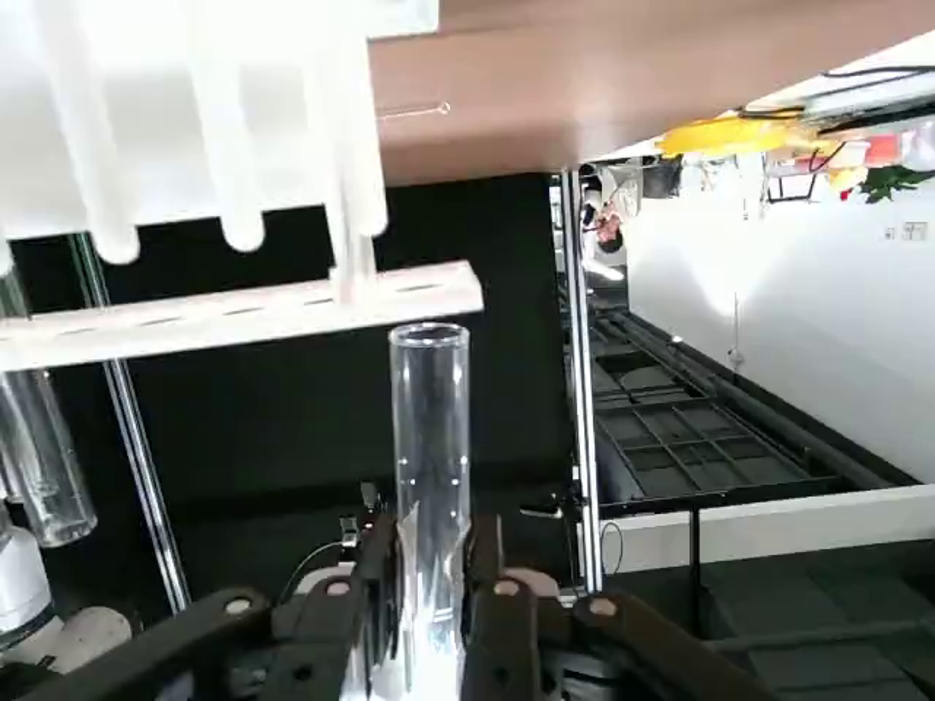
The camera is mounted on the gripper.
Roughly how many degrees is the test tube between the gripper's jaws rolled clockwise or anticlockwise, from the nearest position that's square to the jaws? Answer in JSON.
{"direction": "clockwise", "degrees": 1}
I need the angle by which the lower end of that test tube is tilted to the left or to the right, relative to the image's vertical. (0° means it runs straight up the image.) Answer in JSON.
{"direction": "none", "degrees": 0}
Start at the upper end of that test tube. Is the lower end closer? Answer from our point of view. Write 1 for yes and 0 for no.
0
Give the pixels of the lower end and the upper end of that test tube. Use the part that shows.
column 432, row 700 and column 429, row 323
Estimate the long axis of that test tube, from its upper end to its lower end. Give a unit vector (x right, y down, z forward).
[-0.01, 0.98, 0.17]
